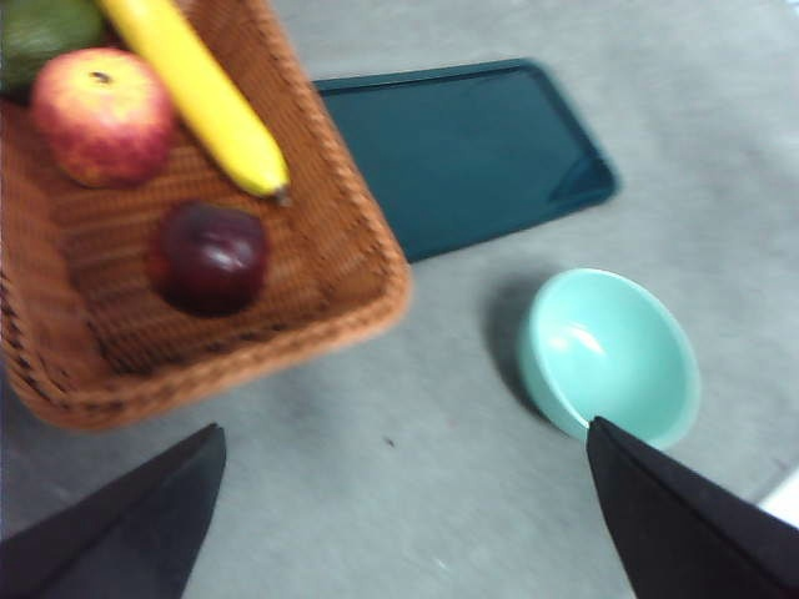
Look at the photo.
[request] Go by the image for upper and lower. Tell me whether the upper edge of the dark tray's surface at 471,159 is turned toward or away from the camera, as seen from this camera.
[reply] away
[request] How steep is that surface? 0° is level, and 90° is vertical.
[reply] 0 deg
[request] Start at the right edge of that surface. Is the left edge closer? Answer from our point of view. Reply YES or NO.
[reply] YES
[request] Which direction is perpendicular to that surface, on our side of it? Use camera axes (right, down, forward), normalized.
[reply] x=0.33, y=-0.42, z=-0.85
